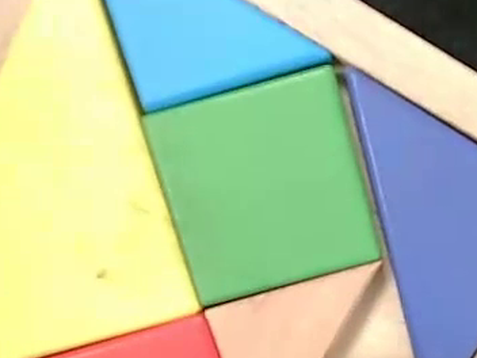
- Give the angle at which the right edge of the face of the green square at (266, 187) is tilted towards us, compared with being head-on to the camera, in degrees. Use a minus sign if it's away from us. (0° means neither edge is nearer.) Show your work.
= Normal (right, down, forward): x=-0.16, y=0.00, z=-0.99
Result: 7
